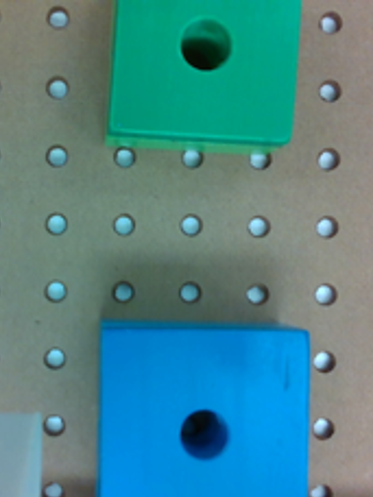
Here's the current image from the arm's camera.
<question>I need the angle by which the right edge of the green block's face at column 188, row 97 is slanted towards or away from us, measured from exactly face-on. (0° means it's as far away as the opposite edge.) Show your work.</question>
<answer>Normal (right, down, forward): x=0.19, y=0.01, z=-0.98
Result: Away by 11 degrees.</answer>
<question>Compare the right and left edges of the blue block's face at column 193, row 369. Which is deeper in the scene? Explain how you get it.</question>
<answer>Normal (right, down, forward): x=0.20, y=0.03, z=-0.98
Result: Right.</answer>
